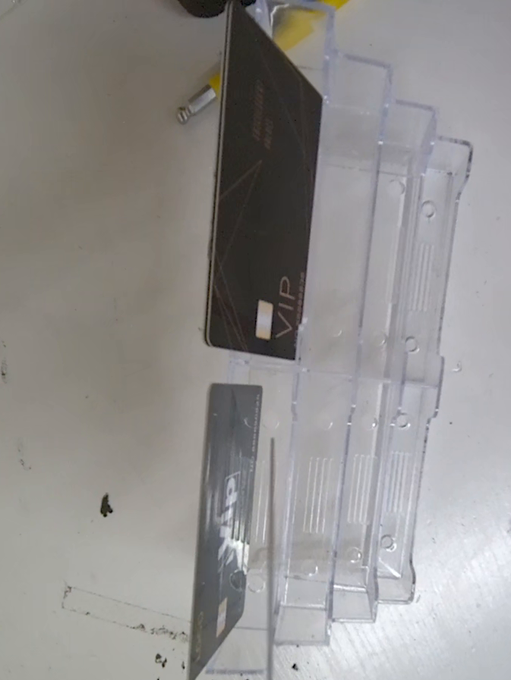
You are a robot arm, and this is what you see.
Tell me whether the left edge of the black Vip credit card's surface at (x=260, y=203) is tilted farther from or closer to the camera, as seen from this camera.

Closer to the camera

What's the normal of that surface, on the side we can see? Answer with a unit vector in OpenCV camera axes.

(0.78, 0.04, -0.62)

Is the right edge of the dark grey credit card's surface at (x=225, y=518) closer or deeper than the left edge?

Deeper

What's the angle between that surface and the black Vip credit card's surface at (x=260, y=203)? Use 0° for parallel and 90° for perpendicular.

6°

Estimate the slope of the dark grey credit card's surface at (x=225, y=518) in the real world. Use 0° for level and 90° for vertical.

56°

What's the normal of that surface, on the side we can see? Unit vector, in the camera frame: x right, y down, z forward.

(0.84, 0.02, -0.54)

